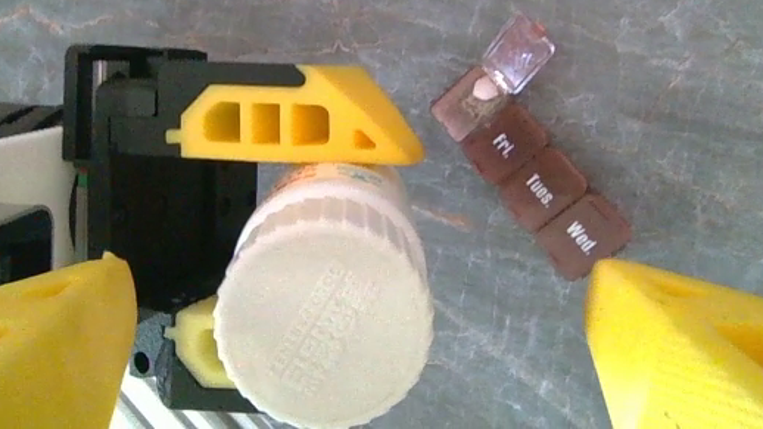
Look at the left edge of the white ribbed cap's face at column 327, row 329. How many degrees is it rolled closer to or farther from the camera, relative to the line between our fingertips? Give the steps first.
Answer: Normal (right, down, forward): (-0.02, 0.29, -0.96)
Line between the fingertips: (1.00, -0.01, 0.04)
Result: 3° farther
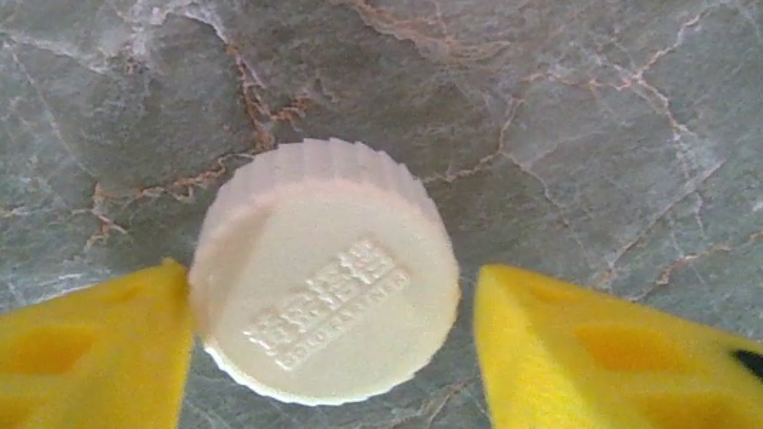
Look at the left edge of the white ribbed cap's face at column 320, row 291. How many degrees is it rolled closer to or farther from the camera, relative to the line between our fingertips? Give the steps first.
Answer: Normal (right, down, forward): (0.09, 0.49, -0.87)
Line between the fingertips: (1.00, -0.01, 0.08)
Result: 0°
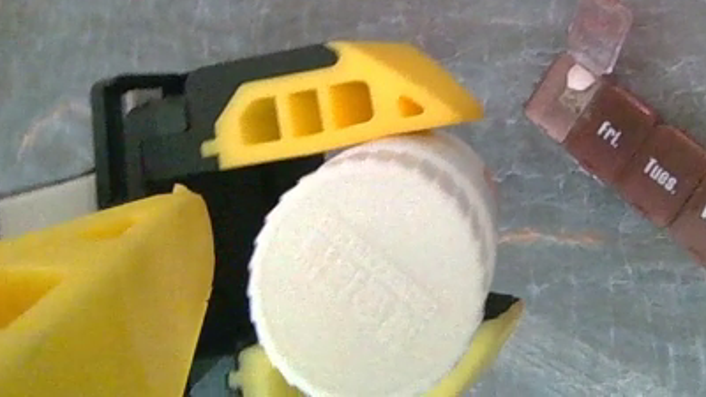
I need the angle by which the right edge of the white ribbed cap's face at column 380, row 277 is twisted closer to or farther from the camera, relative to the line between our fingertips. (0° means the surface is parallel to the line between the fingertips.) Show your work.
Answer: Normal (right, down, forward): (-0.16, 0.03, -0.99)
Line between the fingertips: (0.99, 0.03, -0.17)
Result: 0°
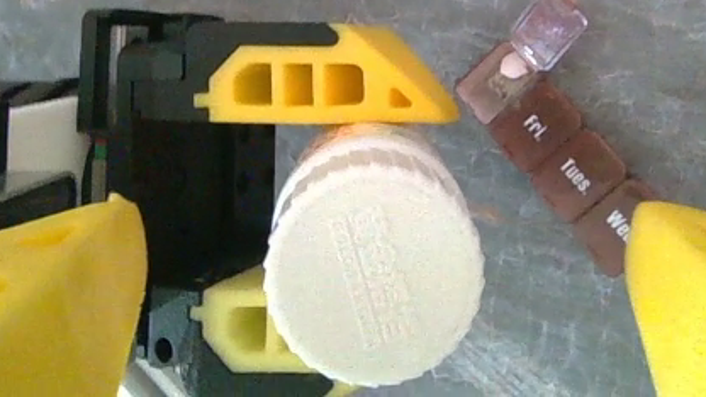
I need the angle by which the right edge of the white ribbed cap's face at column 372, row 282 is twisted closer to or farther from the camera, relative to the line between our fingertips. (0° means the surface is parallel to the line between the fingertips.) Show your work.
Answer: Normal (right, down, forward): (-0.07, 0.25, -0.97)
Line between the fingertips: (1.00, 0.01, -0.05)
Result: 2° closer
